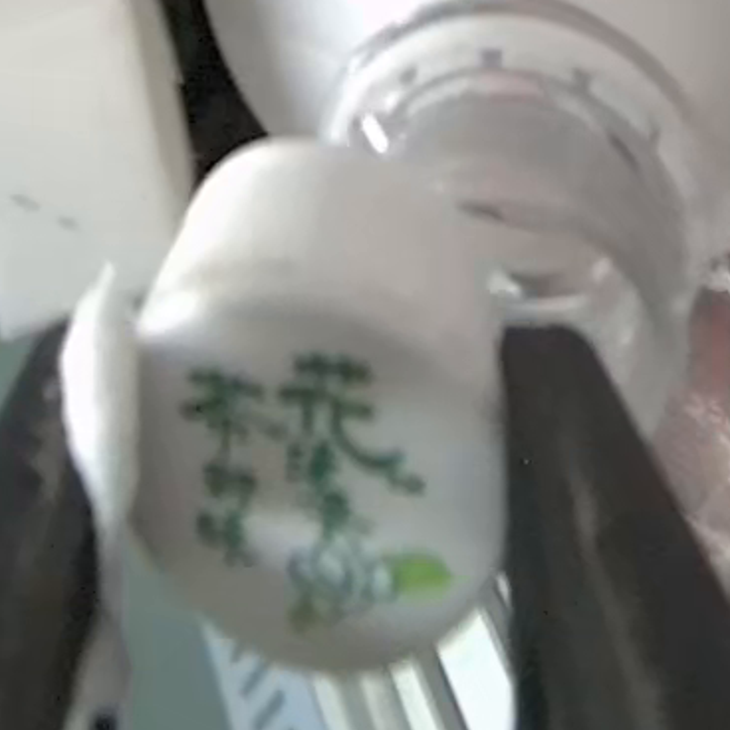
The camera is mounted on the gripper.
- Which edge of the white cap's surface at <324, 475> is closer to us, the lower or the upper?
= upper
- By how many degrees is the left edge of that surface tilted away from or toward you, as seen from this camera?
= 5° away
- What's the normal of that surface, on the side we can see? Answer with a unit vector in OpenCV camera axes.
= x=-0.05, y=0.51, z=-0.86
